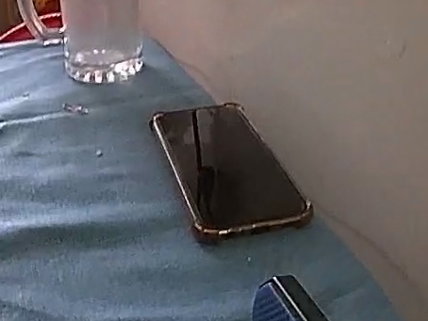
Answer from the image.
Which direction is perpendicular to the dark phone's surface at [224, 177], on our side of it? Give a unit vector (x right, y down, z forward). (0.01, -0.84, -0.54)
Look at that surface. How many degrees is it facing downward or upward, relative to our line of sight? 56° up.
